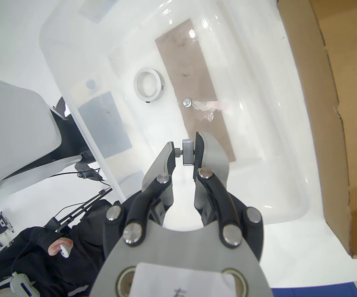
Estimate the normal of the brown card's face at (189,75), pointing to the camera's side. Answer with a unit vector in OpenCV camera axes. (-0.28, 0.31, -0.91)
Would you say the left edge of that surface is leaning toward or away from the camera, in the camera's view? away from the camera
